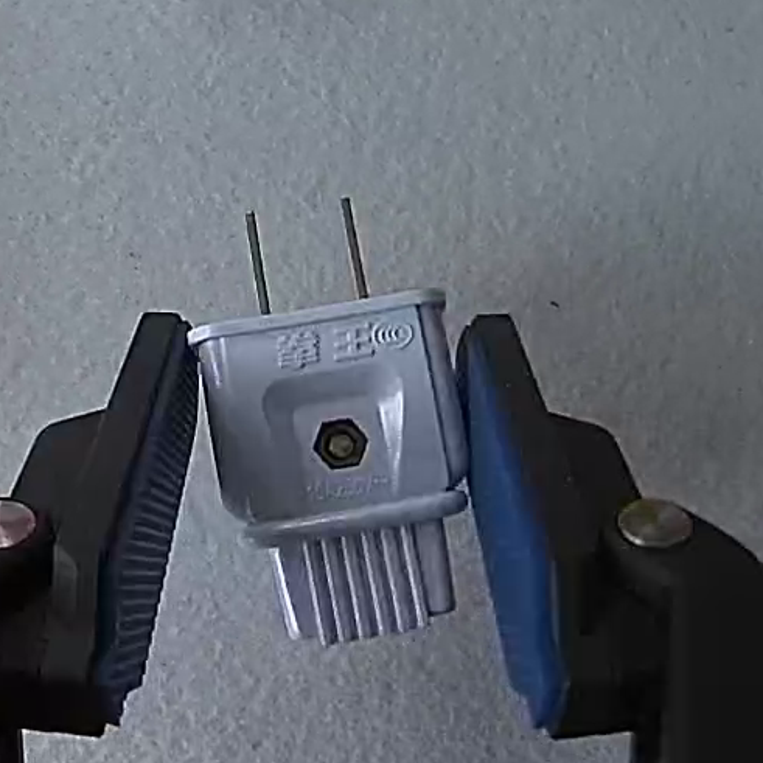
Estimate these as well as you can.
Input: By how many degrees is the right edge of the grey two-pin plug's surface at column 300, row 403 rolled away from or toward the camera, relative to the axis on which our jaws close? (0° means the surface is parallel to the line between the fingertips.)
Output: toward by 3 deg
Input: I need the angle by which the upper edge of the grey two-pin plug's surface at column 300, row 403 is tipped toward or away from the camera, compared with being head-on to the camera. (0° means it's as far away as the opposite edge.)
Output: toward by 3 deg
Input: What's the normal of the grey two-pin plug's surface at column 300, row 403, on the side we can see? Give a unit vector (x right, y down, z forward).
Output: [0.02, 0.03, -1.00]
